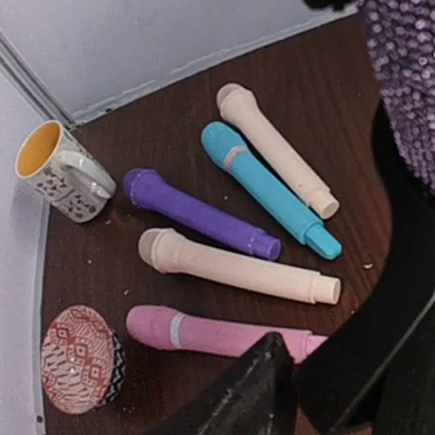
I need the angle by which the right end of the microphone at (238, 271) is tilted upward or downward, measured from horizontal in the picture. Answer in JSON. {"direction": "down", "degrees": 14}
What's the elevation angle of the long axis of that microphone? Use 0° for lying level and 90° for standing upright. 4 degrees.
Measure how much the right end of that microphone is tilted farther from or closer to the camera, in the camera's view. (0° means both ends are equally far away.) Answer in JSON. {"direction": "closer", "degrees": 29}
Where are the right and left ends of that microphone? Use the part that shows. (340, 293) and (138, 243)
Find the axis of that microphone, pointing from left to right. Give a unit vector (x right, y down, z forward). [0.84, 0.16, -0.52]
